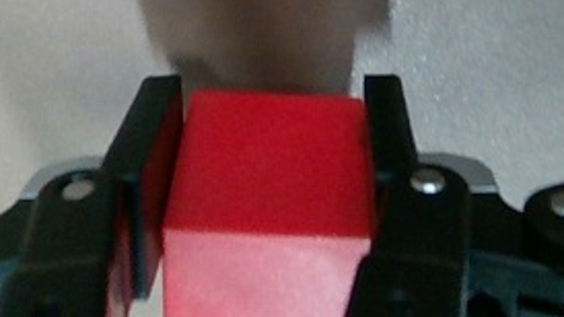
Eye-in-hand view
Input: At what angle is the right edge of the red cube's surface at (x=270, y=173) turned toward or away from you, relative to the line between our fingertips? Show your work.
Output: Normal (right, down, forward): [-0.02, -0.70, -0.72]
Line between the fingertips: [1.00, -0.01, -0.05]
Result: 1° away
